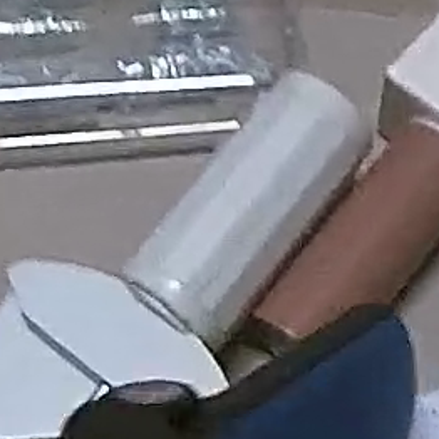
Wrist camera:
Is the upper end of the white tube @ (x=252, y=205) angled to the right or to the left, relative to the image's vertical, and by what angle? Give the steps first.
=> Ends: upper (x=342, y=94); lower (x=164, y=317)
Result: 39° right
